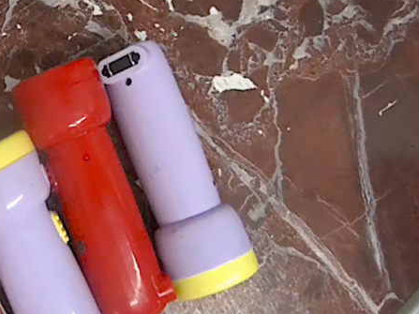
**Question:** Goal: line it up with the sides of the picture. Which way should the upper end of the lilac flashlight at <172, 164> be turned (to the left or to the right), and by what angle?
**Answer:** Turn it 21 degrees to the right.

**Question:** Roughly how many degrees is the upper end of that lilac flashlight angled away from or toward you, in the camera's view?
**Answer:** 2 degrees away from me.

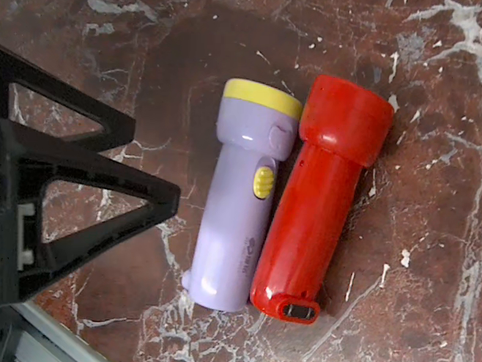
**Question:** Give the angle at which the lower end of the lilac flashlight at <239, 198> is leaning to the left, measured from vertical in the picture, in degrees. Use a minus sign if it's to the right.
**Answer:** 14

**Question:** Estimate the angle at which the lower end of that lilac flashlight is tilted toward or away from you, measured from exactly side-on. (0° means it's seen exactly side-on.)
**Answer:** 4 degrees away from me.

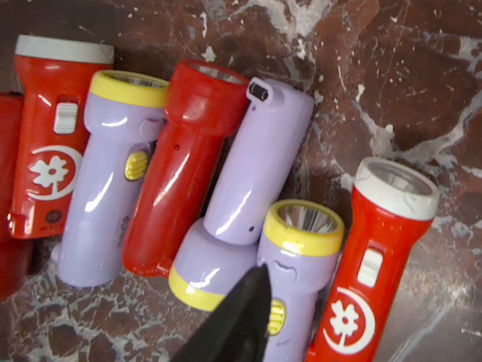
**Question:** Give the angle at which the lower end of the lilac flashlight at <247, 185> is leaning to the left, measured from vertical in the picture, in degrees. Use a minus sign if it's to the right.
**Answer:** 25

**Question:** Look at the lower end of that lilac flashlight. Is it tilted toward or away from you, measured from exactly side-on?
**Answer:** Away from me.

